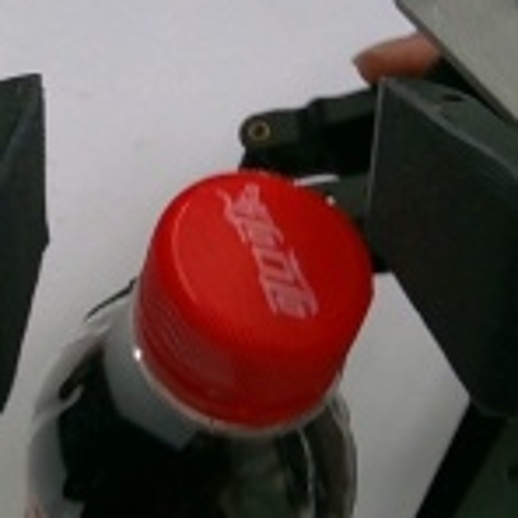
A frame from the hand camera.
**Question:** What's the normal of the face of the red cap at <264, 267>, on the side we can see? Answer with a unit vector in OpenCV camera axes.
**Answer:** [0.27, -0.51, -0.82]

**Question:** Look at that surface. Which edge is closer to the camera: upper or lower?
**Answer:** lower

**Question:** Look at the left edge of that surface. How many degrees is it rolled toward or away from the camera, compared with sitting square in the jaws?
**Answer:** toward by 10 degrees

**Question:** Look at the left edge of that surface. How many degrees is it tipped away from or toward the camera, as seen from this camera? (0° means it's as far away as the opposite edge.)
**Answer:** toward by 19 degrees

